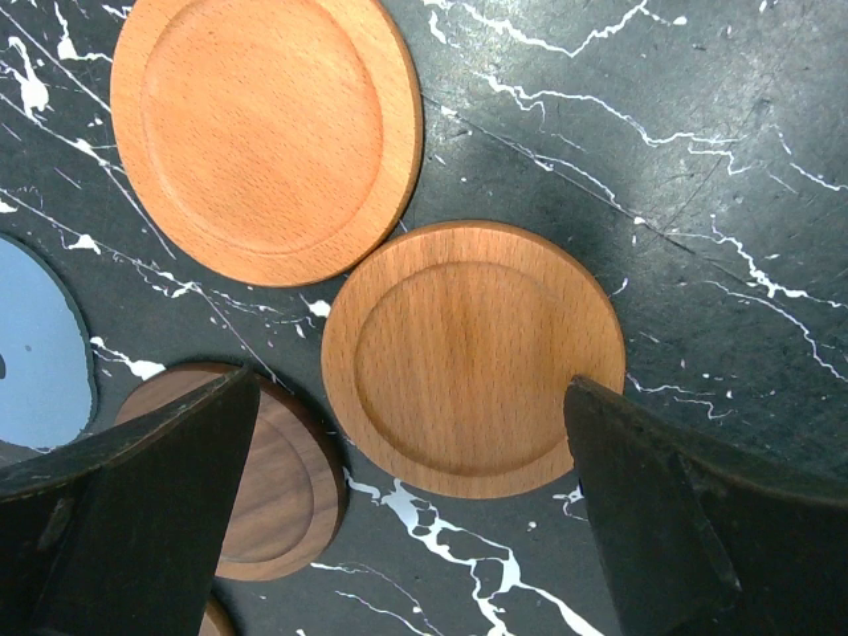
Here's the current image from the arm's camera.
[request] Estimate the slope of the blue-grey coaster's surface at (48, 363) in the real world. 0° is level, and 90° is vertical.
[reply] 0°
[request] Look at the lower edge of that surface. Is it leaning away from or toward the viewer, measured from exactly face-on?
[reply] Away from the viewer
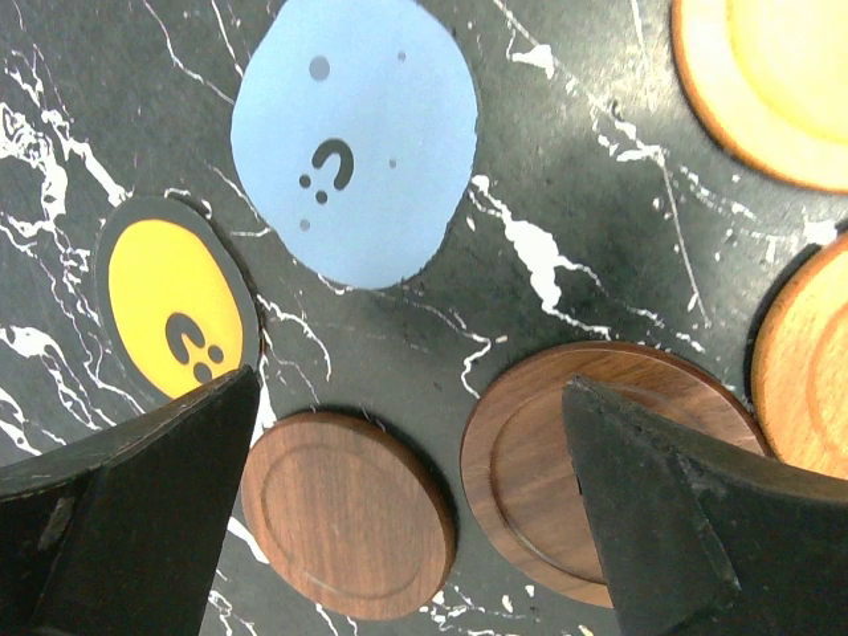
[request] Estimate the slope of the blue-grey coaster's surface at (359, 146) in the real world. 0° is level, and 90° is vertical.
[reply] 1°
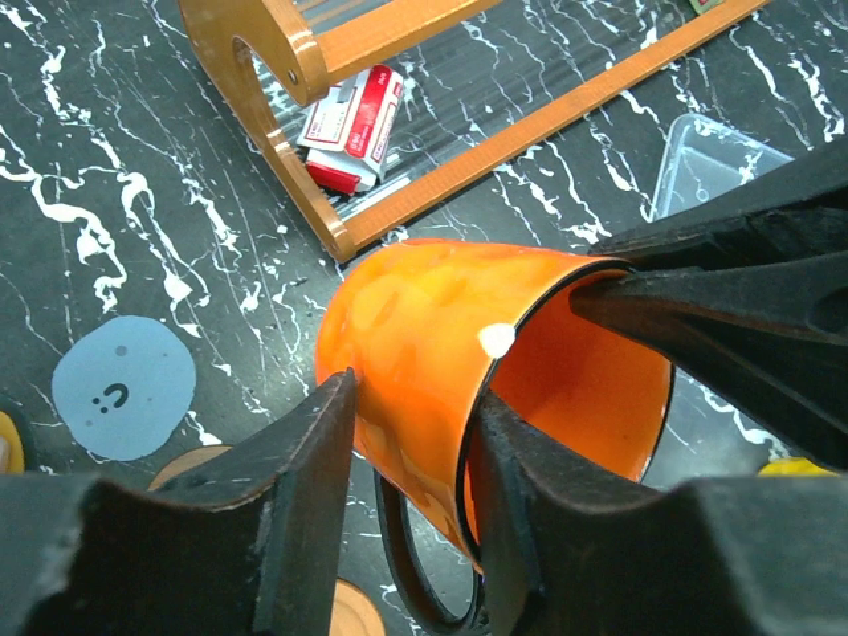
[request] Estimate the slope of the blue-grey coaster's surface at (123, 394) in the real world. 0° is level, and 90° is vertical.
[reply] 0°
